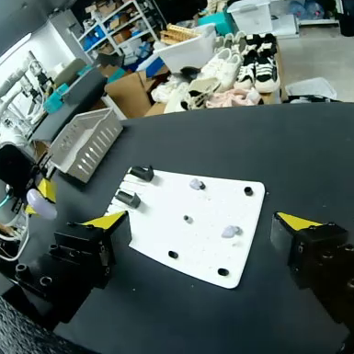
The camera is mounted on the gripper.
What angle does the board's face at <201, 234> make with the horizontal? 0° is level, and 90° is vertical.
0 degrees
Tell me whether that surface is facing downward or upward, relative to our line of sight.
up
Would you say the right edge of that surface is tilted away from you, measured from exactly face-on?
no
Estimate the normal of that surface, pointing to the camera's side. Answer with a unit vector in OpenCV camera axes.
(-0.48, -0.51, -0.71)
